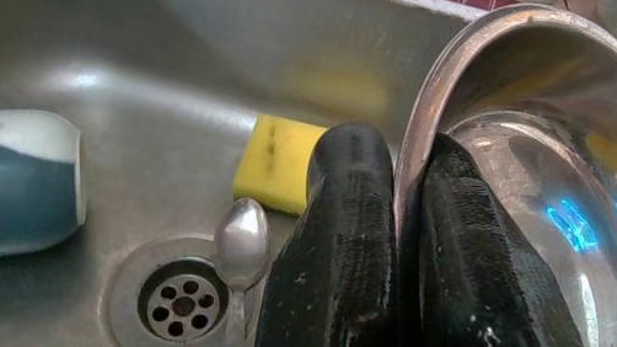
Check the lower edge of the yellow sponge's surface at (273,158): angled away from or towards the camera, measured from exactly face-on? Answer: Towards the camera.
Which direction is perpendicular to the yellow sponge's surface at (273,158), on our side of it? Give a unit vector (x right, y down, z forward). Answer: [0.06, -0.57, -0.82]
